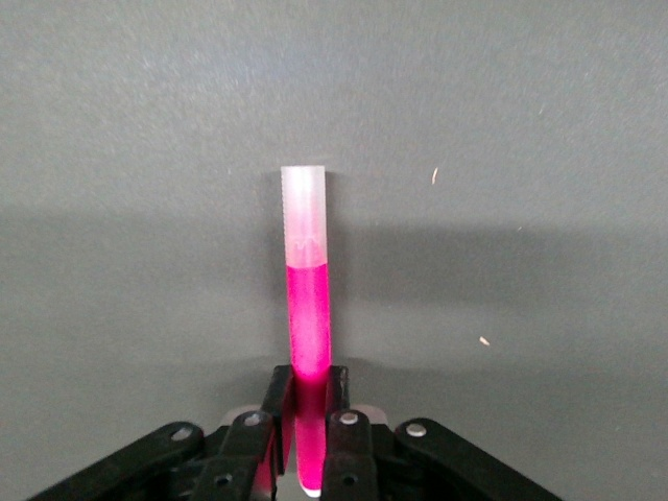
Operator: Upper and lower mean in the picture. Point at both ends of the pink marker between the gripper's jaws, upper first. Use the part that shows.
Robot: (305, 166) and (312, 494)
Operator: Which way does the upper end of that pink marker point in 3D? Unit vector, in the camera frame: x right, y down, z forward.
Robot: x=-0.01, y=-0.98, z=-0.18
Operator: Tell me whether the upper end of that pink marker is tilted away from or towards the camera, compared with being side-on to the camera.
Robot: Towards the camera
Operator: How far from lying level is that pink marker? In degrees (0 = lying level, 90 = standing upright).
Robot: 1 deg
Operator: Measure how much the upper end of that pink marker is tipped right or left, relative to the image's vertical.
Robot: Left by 1 deg
